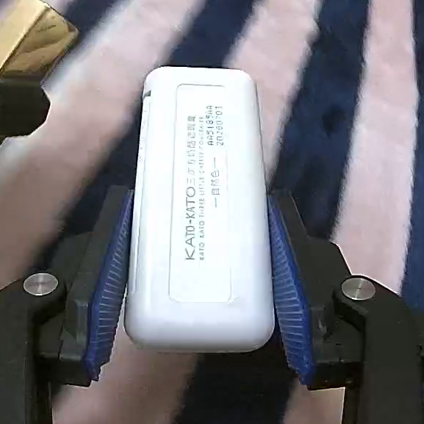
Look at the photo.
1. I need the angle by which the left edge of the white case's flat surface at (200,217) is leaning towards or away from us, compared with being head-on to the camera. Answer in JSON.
{"direction": "towards", "degrees": 2}
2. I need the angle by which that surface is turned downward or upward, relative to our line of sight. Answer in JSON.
{"direction": "up", "degrees": 24}
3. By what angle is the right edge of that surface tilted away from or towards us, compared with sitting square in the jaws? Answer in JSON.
{"direction": "away", "degrees": 1}
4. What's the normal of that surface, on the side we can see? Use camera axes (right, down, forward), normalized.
[0.06, -0.41, -0.91]
